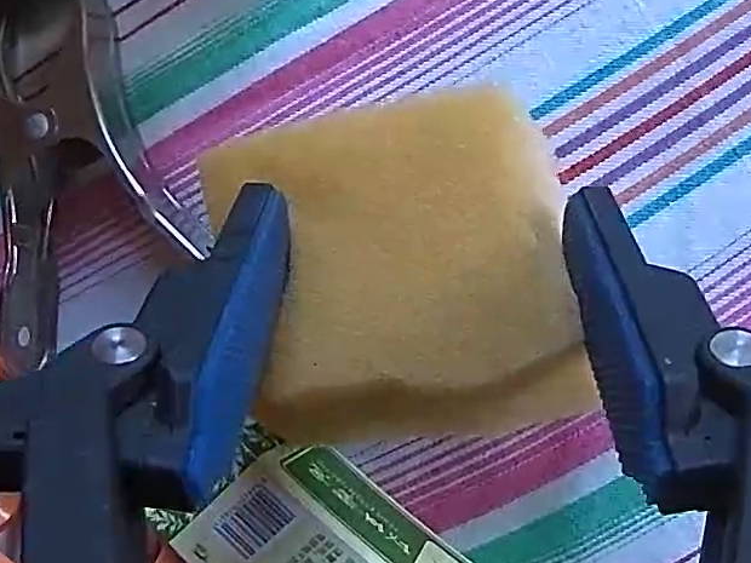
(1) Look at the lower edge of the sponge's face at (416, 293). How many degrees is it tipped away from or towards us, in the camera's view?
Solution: Towards us by 1°.
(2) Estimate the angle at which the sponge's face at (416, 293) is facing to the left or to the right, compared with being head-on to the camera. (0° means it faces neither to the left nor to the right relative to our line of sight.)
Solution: 0°.
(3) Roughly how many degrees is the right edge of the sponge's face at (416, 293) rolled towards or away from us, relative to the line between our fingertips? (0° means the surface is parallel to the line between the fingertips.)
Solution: 0°.
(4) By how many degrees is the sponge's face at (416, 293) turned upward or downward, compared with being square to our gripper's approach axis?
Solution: Upward by 38°.
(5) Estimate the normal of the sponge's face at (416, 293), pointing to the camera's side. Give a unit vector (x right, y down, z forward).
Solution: (-0.06, -0.04, -1.00)
